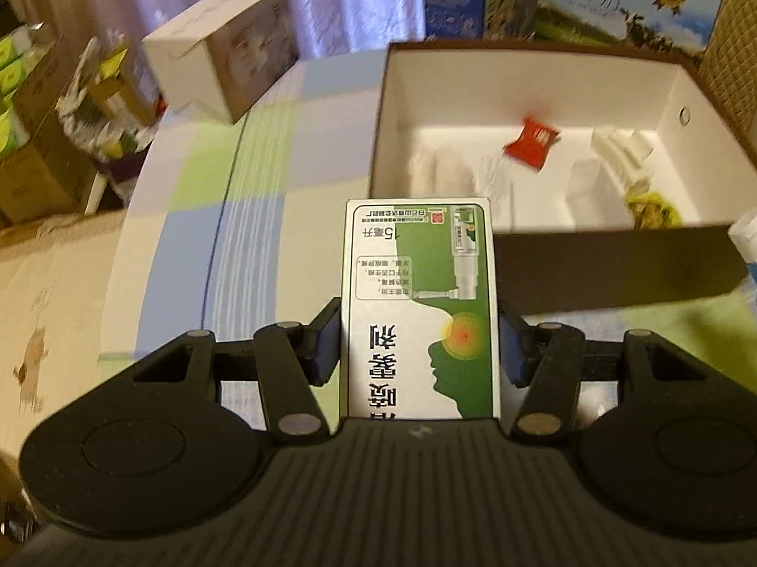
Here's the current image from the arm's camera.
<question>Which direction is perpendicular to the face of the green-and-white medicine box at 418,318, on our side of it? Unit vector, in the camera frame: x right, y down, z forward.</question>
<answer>x=-0.11, y=-0.25, z=-0.96</answer>
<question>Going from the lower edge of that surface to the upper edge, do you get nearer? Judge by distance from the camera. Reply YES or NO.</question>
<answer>NO</answer>
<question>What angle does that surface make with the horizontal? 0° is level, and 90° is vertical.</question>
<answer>16 degrees</answer>
